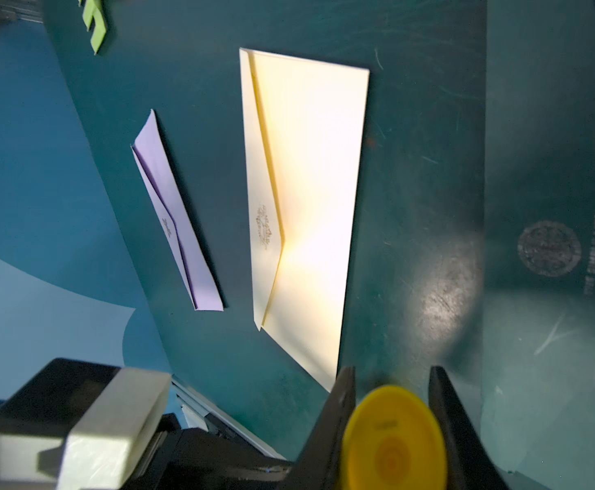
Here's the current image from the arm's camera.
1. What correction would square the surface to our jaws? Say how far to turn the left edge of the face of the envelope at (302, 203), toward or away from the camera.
turn it 34 deg toward the camera
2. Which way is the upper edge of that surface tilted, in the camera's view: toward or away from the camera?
toward
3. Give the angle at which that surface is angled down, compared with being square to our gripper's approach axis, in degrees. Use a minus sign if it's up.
-8
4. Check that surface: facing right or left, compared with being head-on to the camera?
left
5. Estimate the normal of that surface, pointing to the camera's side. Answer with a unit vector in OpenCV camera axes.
(-0.78, 0.29, -0.56)
